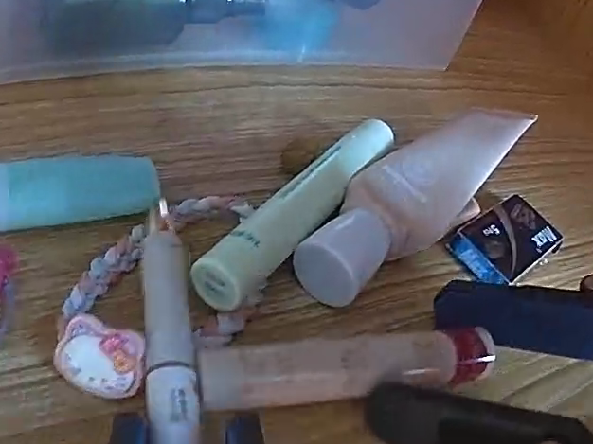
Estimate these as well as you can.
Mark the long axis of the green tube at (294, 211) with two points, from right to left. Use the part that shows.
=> (384, 121) and (204, 301)
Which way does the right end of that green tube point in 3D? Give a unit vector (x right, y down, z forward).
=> x=0.51, y=-0.52, z=0.68
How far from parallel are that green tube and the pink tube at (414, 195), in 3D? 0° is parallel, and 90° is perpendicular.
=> 9°.
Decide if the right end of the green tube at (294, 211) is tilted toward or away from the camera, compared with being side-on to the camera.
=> Away from the camera.
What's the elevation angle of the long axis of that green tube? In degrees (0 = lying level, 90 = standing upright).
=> 2°.
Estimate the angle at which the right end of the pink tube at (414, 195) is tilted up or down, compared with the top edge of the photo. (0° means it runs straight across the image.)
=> 39° up.
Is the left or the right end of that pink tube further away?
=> The right end.
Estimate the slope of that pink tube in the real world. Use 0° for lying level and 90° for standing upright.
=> 1°.
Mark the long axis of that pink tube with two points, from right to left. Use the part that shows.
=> (523, 103) and (302, 286)
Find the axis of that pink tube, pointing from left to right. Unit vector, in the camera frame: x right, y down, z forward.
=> x=0.63, y=-0.43, z=0.65
